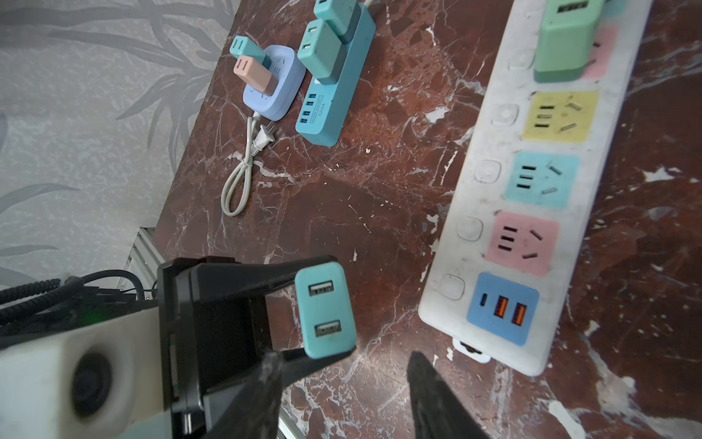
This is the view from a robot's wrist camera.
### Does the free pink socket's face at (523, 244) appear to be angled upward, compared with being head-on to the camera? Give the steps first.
Normal (right, down, forward): x=-0.52, y=-0.22, z=-0.82
Result: yes

